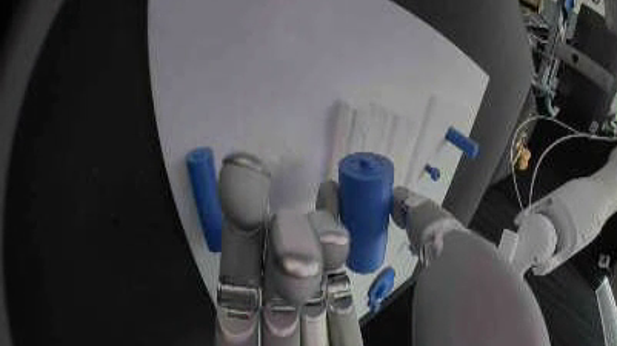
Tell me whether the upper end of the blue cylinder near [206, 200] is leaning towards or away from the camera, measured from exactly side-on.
towards
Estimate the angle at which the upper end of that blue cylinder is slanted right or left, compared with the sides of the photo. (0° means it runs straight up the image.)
11 deg left
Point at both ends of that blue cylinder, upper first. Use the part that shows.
[198, 147] and [218, 251]
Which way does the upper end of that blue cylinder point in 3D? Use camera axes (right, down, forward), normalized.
[0.10, -0.87, -0.49]
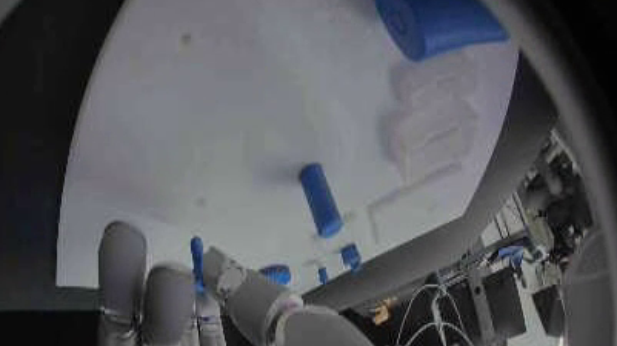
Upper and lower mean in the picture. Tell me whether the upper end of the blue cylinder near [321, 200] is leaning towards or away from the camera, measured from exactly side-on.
away
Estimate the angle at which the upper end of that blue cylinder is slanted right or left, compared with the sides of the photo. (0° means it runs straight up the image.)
21 deg left
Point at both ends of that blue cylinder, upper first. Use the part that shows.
[307, 165] and [333, 235]
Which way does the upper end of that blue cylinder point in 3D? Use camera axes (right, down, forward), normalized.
[-0.33, -0.68, 0.65]
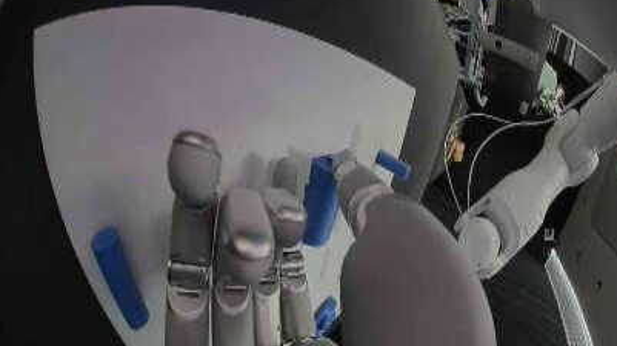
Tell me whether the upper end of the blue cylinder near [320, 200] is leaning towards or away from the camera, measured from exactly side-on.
towards
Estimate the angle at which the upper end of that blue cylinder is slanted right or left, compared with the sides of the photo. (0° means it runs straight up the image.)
2 deg right
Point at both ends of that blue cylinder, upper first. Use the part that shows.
[322, 155] and [319, 245]
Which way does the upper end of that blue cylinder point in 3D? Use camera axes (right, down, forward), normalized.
[0.01, -0.91, -0.40]
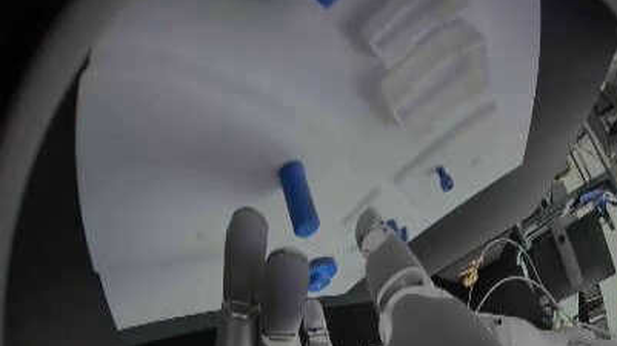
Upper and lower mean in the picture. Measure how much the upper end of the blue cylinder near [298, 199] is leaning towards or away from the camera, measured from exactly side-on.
39 deg away
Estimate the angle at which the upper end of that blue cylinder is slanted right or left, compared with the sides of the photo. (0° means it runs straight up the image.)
15 deg left
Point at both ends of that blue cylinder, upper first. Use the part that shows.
[288, 162] and [308, 236]
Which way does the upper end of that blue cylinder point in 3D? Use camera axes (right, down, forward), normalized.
[-0.27, -0.69, 0.67]
